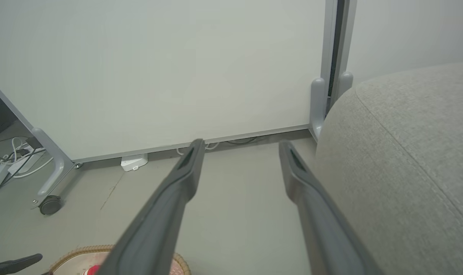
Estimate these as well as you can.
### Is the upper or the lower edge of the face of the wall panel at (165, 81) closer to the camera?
upper

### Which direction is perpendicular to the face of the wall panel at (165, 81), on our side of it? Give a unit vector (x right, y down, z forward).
[-0.01, 0.62, -0.78]

